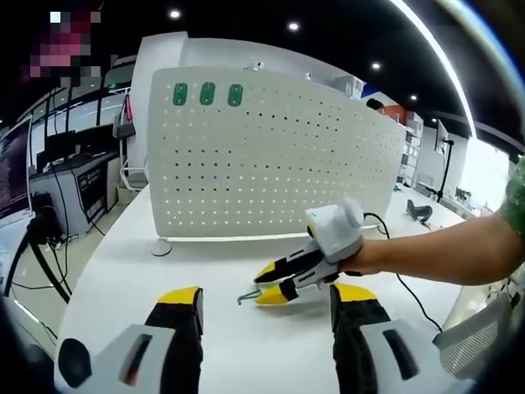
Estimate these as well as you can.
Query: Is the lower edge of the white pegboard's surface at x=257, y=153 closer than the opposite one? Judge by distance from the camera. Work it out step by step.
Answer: Normal (right, down, forward): [0.25, 0.38, -0.89]
Result: nope
